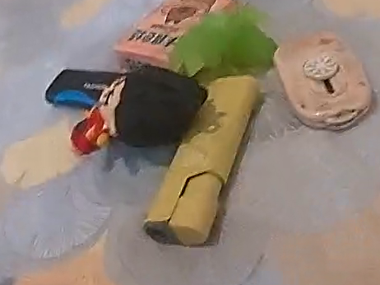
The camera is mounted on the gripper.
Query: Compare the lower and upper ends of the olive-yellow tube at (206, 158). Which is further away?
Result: the upper end
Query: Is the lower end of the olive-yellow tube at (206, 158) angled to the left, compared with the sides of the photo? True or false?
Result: true
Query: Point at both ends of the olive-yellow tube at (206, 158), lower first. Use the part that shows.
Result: (170, 247) and (244, 71)
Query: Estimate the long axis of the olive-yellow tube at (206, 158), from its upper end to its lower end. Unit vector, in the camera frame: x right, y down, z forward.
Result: [-0.33, 0.72, -0.61]
